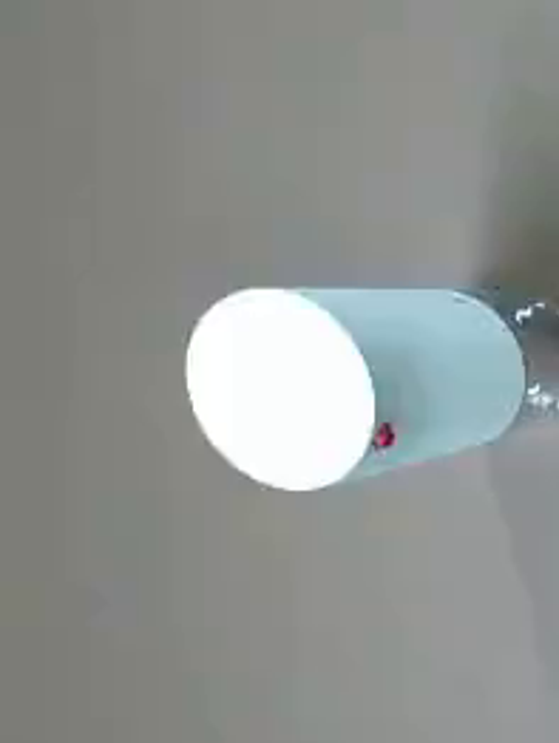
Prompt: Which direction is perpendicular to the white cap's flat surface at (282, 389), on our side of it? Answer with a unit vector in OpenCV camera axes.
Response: (-0.51, 0.07, -0.86)

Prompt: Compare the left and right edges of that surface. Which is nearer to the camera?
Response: right

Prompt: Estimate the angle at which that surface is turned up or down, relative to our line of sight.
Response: down by 5 degrees

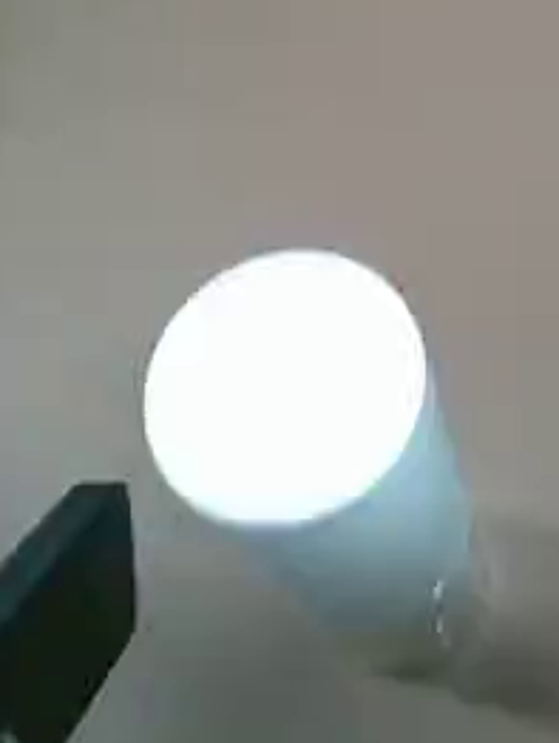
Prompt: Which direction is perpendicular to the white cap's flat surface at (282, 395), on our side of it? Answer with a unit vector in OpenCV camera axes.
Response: (-0.23, -0.37, -0.90)

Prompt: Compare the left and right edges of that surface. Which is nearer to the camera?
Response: right

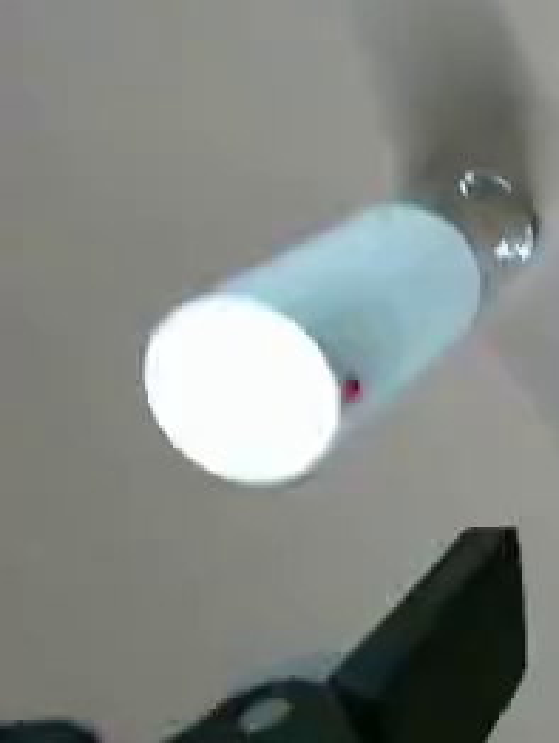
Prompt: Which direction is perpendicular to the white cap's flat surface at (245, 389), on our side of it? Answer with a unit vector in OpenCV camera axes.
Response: (-0.47, 0.33, -0.82)

